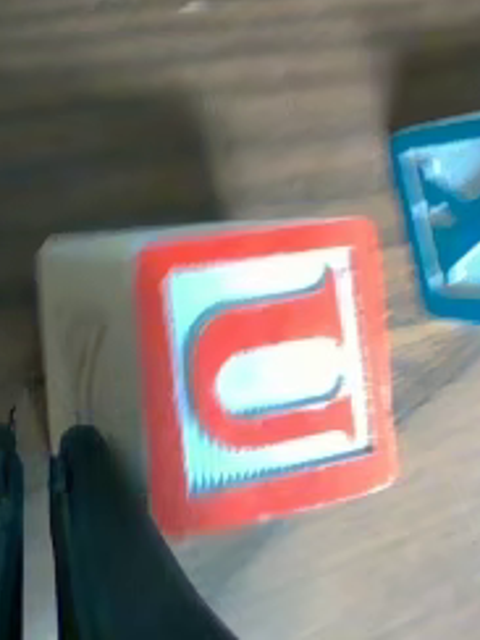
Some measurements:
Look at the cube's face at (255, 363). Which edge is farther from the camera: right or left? right
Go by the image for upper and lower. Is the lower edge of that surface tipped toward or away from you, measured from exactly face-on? away
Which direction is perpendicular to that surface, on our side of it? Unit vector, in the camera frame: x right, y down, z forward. [0.46, 0.12, -0.88]
